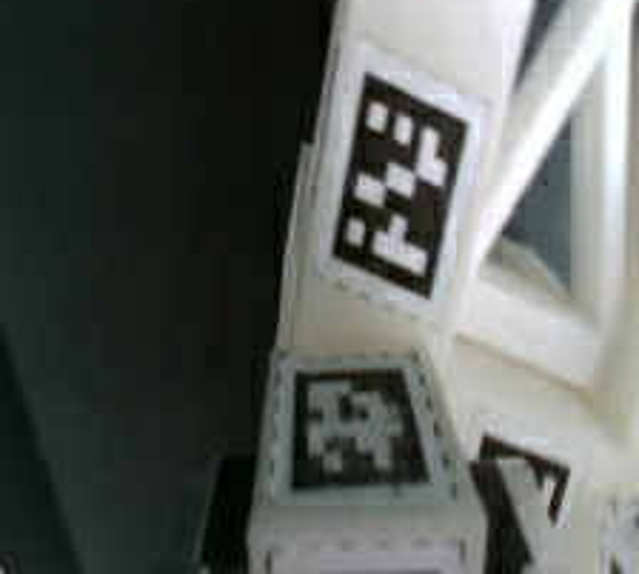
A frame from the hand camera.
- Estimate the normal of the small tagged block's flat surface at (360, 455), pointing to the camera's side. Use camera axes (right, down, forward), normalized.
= [-0.02, -0.93, -0.38]
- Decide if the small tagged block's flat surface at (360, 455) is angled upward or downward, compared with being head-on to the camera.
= Up
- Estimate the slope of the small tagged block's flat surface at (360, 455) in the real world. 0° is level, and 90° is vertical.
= 89°
